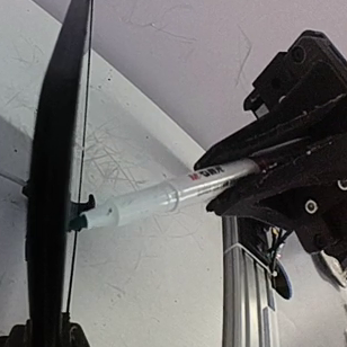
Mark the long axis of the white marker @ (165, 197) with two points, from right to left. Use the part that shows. (259, 164) and (69, 226)
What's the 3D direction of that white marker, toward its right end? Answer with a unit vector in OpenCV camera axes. x=0.80, y=-0.23, z=0.55
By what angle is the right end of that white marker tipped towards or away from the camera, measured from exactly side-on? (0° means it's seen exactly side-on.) 34 degrees away
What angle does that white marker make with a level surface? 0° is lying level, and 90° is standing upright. 29 degrees
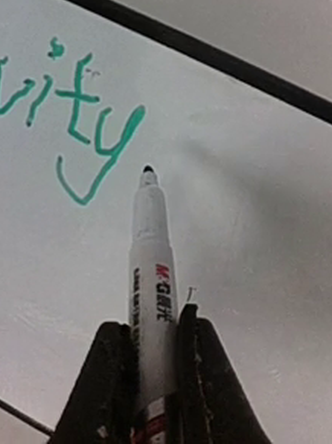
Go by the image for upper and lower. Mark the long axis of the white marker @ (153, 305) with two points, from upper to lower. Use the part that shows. (149, 167) and (157, 443)
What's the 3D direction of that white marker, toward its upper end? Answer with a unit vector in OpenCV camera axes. x=-0.04, y=-0.54, z=0.84
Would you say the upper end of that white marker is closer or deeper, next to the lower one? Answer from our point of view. deeper
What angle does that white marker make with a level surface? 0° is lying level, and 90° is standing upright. 29 degrees
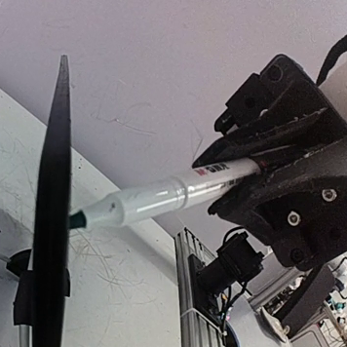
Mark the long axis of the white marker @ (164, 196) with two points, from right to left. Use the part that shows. (258, 165) and (70, 226)
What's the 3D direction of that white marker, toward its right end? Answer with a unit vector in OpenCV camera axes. x=0.68, y=-0.18, z=0.71
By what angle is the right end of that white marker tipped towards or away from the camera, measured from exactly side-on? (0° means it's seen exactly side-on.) 48 degrees away
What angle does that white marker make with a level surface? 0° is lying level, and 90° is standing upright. 29 degrees
